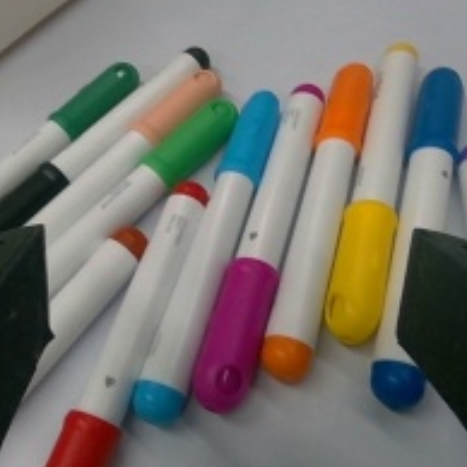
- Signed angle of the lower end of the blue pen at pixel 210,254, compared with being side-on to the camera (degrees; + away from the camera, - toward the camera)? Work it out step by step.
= Ends: lower 150,421; upper 268,92
Axis, upper to lower (right, down, forward): [-0.28, 0.81, -0.51]
Result: -31
